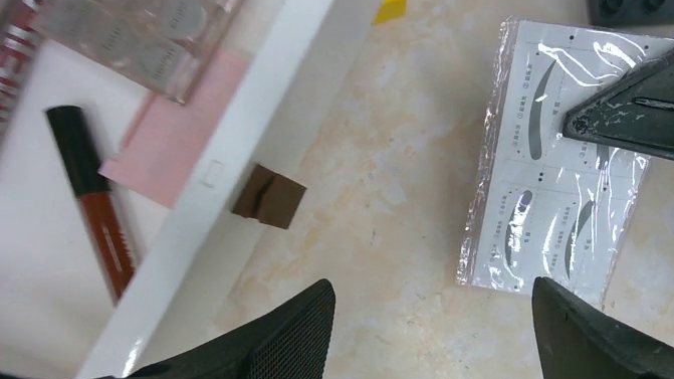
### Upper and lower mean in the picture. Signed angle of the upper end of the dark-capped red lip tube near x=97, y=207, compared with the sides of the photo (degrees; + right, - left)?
-19

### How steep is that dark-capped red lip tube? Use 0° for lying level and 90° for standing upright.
4°

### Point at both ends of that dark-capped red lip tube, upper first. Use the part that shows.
x=62, y=106 and x=129, y=299

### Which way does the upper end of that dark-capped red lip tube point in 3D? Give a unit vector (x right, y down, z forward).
(-0.26, -0.96, 0.05)

